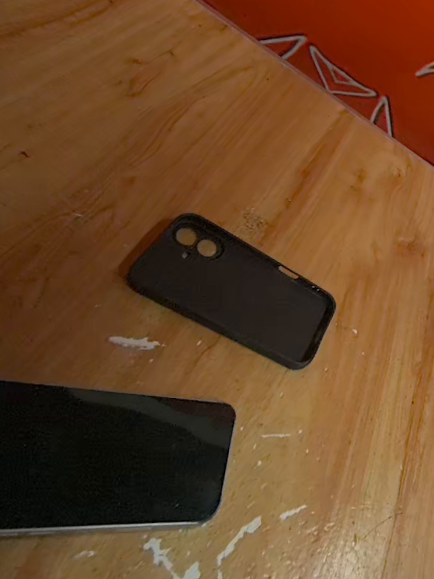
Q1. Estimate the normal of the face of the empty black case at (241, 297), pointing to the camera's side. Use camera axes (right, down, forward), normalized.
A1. x=0.37, y=-0.51, z=-0.78

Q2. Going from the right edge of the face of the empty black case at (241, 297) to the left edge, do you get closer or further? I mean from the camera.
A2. Closer

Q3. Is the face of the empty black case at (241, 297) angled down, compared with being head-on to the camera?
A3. No

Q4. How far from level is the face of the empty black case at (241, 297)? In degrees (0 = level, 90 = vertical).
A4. 2 deg

